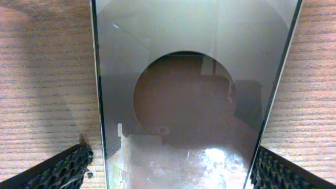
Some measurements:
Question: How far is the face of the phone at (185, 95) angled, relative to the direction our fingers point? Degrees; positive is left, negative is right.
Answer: 0

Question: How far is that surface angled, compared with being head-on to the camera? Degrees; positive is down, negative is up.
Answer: 19

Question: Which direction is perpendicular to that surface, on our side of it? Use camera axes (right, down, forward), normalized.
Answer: x=0.00, y=0.32, z=-0.95

